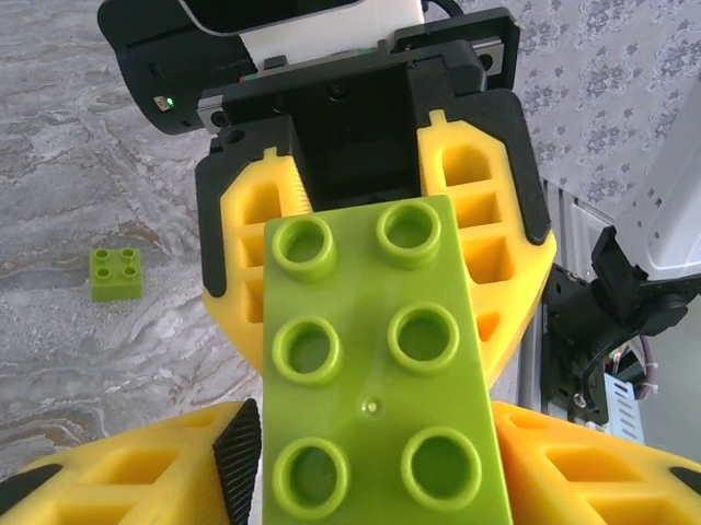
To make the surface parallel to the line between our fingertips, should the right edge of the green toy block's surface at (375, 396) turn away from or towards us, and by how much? turn it 5 degrees away from us
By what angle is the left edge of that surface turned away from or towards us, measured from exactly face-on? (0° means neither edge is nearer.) 4 degrees away
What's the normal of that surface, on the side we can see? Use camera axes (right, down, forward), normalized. x=-0.12, y=-0.40, z=-0.91
